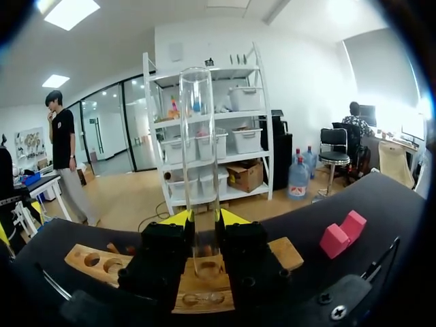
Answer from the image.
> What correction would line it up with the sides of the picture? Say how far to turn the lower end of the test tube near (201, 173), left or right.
Turn it 3° left.
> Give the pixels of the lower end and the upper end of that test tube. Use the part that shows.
(209, 279) and (197, 67)
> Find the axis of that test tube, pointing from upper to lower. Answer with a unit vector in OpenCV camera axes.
[0.06, 1.00, -0.03]
